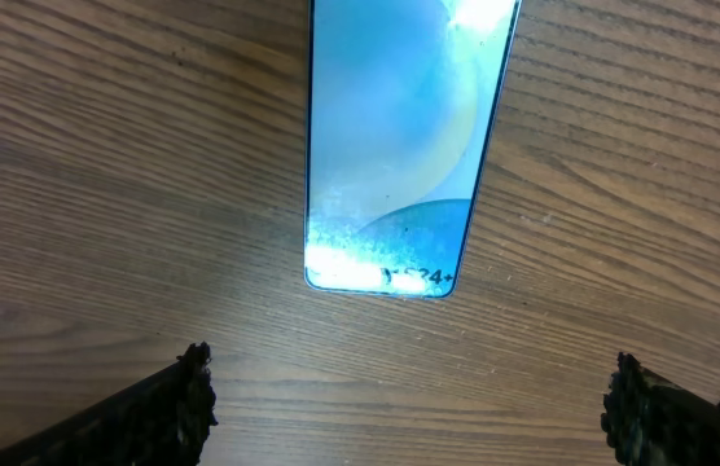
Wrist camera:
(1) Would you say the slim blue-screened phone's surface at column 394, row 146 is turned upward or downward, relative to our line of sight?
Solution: down
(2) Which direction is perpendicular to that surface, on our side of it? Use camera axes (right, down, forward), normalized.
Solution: [-0.07, 0.49, -0.87]
